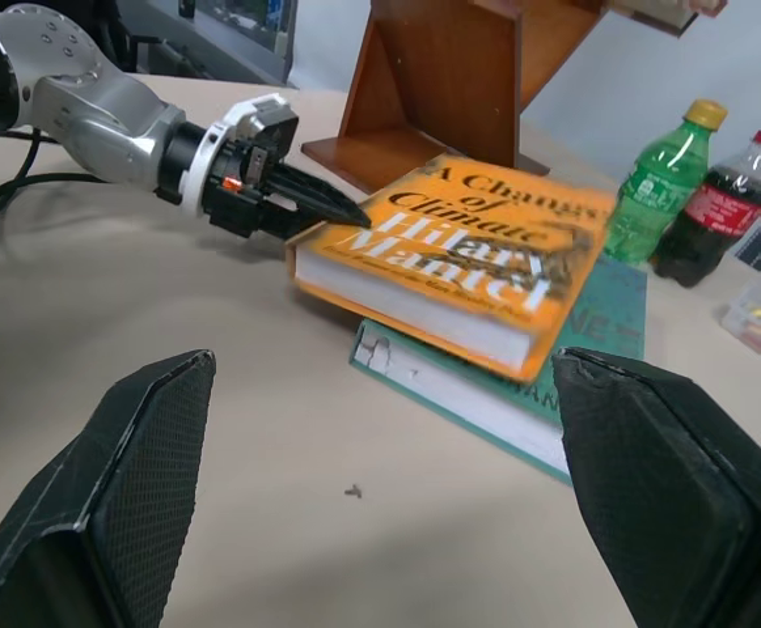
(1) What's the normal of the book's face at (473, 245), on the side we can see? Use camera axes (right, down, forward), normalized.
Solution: (0.10, -0.81, -0.58)
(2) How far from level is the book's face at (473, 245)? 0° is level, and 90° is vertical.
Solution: 11 degrees
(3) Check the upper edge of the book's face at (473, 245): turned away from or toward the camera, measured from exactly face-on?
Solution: away from the camera
